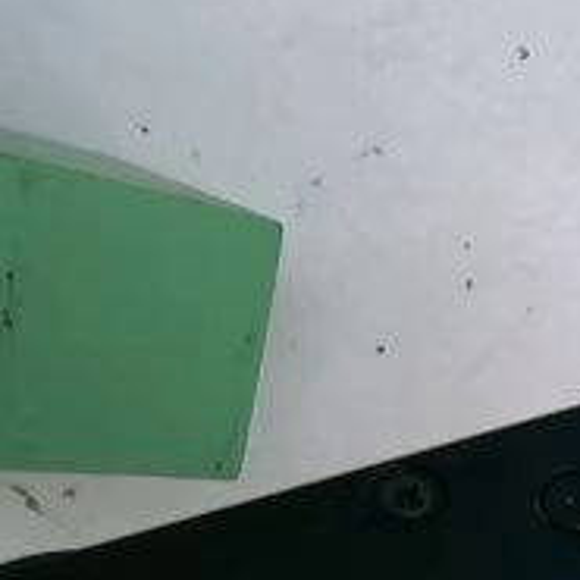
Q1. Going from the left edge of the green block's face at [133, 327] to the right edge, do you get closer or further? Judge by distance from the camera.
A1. Further

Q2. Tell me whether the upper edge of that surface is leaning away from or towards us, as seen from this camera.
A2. Towards us

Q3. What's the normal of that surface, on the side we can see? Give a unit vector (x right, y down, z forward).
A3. x=0.57, y=0.24, z=-0.79

